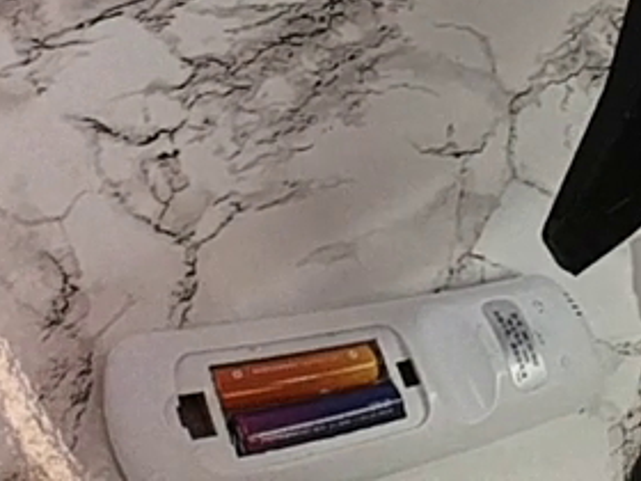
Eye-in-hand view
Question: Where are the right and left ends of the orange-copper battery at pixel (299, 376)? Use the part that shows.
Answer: (381, 360) and (216, 390)

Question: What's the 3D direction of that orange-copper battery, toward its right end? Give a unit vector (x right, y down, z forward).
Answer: (0.91, -0.11, 0.41)

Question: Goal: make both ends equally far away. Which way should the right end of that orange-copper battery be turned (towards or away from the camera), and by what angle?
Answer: Turn it 21 deg towards the camera.

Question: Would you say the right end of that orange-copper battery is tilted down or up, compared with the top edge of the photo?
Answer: Up.

